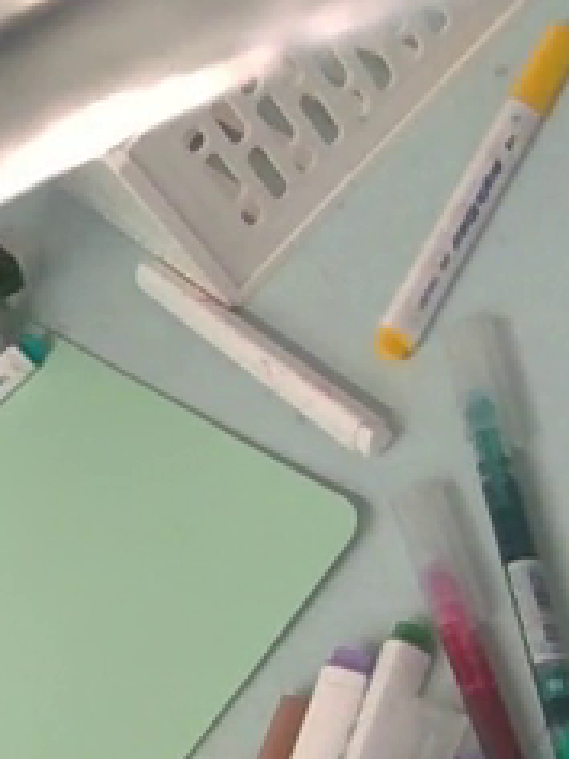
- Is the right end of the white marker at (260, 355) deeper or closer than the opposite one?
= closer
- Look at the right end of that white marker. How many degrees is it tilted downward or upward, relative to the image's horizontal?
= 36° downward
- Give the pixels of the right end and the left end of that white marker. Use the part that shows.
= (386, 447) and (138, 269)
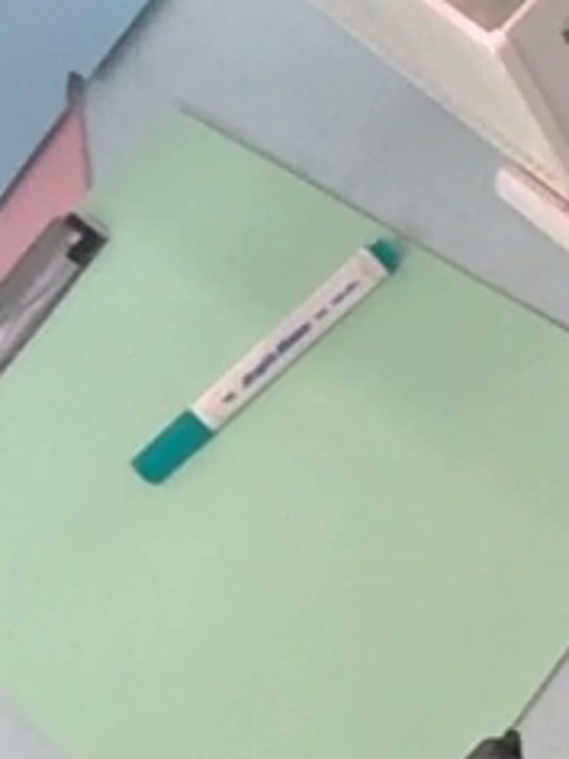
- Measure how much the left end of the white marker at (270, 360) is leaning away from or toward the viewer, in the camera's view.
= 5° away from the viewer
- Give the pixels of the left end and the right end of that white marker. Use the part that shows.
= (143, 477) and (395, 244)
